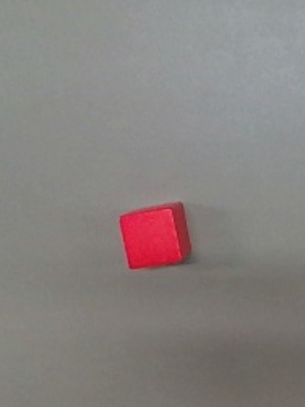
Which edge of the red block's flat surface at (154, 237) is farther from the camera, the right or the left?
left
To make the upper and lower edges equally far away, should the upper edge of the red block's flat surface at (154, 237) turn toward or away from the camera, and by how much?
turn it 7 deg away from the camera
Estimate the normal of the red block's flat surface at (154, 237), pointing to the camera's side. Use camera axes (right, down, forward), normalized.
(-0.26, 0.07, -0.96)
